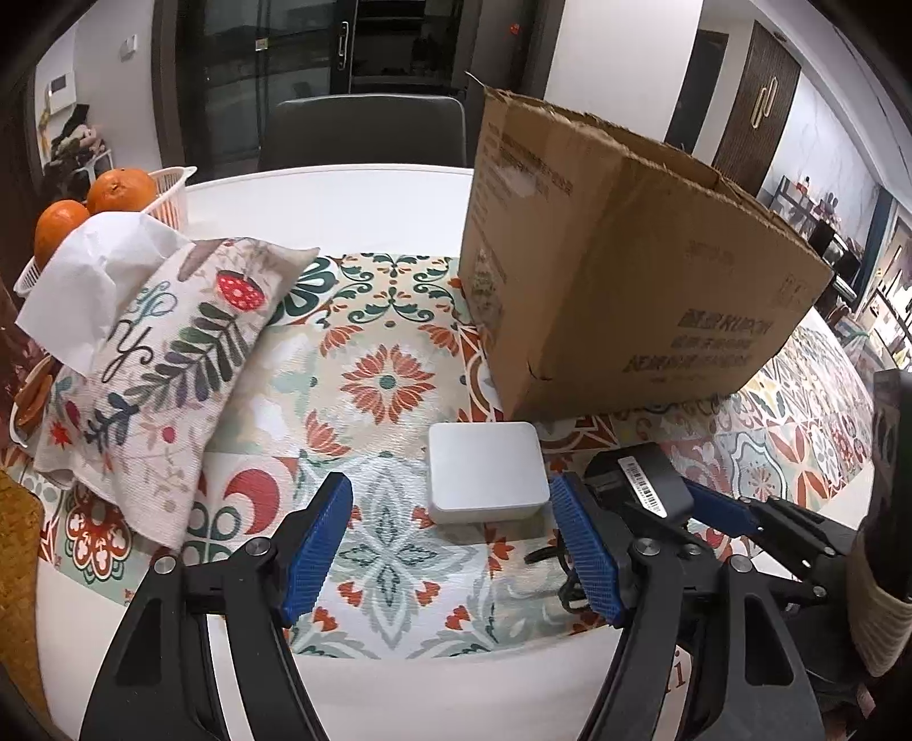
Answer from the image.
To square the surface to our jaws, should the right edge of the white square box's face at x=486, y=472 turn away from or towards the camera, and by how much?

turn it towards the camera by 5 degrees

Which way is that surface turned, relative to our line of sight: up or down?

up

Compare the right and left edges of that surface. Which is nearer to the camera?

left

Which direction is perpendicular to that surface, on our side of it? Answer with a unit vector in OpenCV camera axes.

[0.11, -0.64, -0.76]

